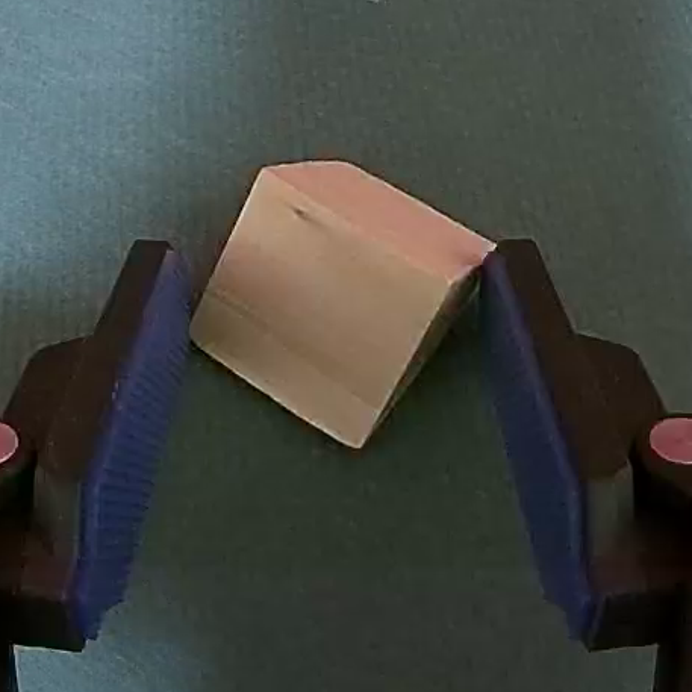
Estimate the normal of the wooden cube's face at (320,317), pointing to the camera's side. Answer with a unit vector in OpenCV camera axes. x=-0.35, y=0.39, z=-0.85
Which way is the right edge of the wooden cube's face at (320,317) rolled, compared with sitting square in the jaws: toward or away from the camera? toward the camera
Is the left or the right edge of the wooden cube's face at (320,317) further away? the left edge
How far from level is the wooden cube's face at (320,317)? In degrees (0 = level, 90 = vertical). 48°
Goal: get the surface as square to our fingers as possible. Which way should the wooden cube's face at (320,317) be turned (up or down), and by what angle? turn it down by 11°
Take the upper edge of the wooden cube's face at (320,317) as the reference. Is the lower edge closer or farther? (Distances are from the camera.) farther
